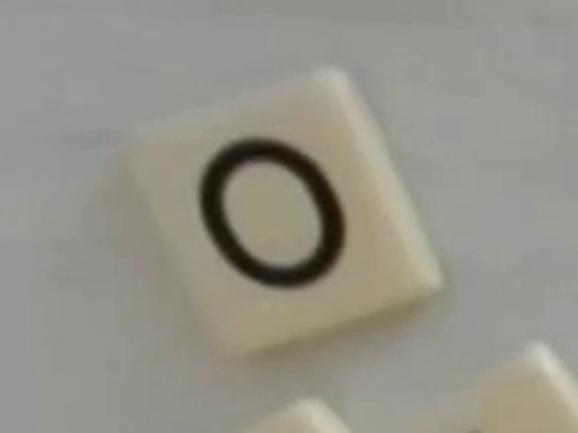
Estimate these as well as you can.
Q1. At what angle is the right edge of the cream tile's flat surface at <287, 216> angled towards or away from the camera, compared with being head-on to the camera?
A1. towards the camera by 23 degrees

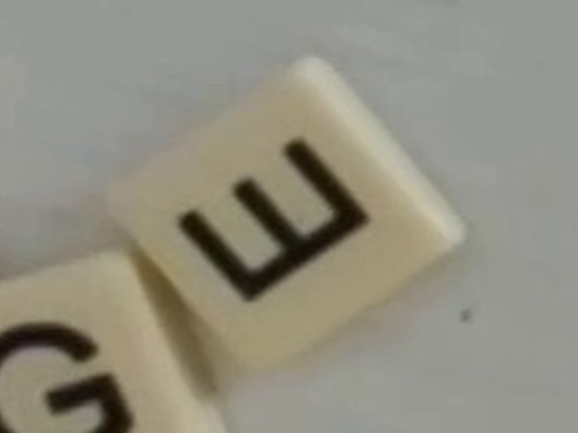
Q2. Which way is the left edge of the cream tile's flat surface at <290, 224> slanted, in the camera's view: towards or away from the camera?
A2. away from the camera

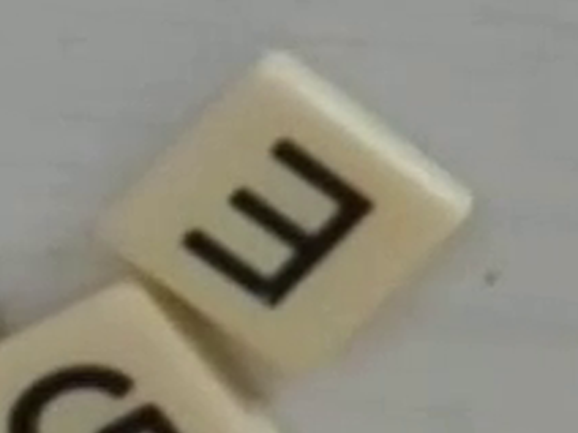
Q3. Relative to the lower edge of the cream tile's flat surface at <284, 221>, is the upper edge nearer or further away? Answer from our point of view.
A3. nearer

